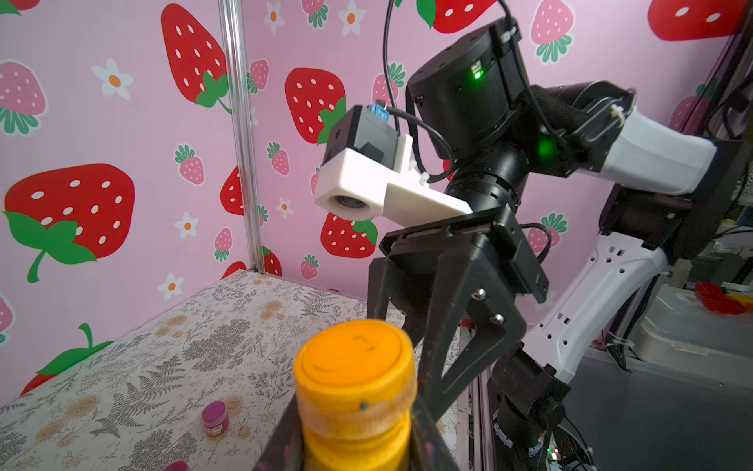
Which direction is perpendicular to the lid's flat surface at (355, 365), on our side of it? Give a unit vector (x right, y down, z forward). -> [-0.06, -0.95, -0.30]
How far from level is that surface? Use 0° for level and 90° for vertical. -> 7 degrees
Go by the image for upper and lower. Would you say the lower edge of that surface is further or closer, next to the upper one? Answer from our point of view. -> Closer
